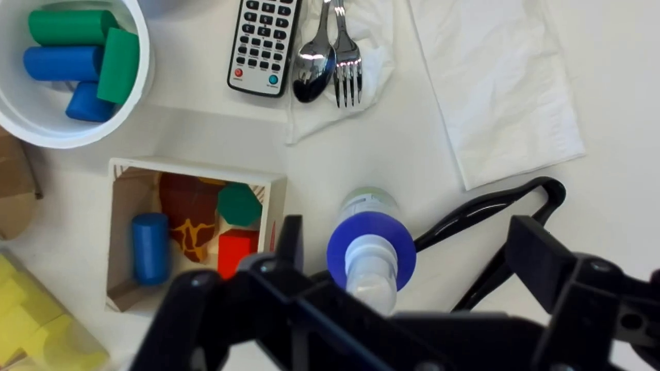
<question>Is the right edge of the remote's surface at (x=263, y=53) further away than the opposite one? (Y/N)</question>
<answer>N</answer>
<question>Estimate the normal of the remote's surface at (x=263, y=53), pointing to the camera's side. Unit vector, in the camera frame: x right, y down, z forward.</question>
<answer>[-0.08, 0.17, -0.98]</answer>
